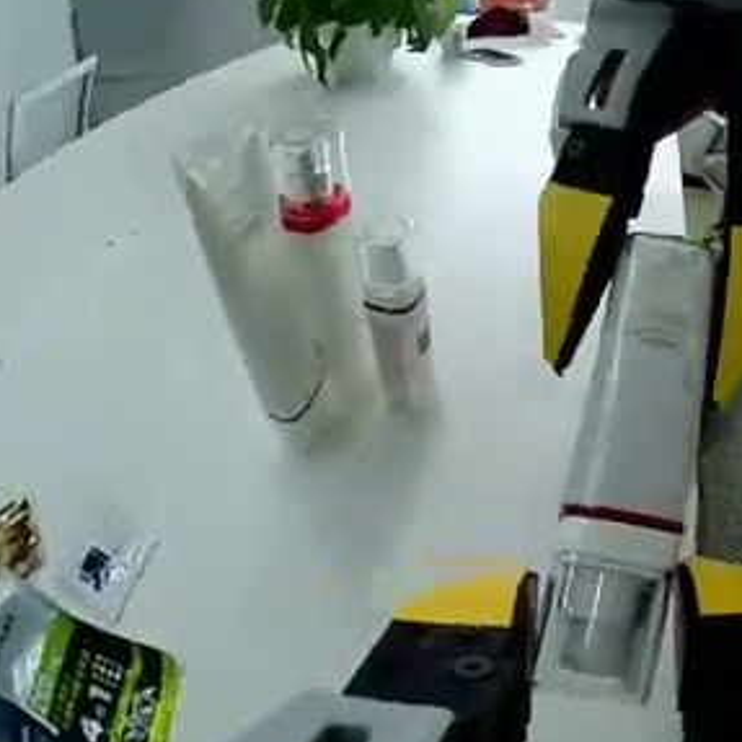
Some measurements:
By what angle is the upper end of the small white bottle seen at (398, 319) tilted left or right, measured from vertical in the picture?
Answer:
10 deg left.
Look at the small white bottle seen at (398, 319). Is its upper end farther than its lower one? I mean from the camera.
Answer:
No.
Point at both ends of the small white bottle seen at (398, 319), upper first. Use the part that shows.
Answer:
(382, 223) and (417, 414)
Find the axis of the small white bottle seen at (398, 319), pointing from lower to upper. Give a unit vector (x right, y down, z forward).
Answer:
[-0.19, -0.75, -0.64]
